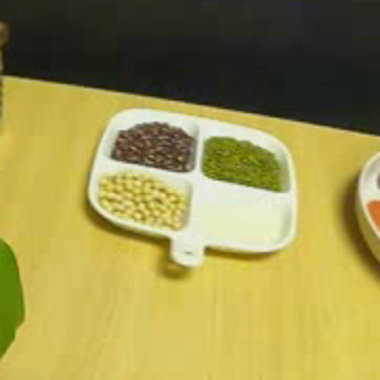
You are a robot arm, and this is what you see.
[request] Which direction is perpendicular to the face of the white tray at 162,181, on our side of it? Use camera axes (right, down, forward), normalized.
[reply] (0.17, -0.74, -0.65)
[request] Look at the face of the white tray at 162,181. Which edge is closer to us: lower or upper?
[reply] lower
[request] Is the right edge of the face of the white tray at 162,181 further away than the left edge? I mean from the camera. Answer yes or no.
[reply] yes
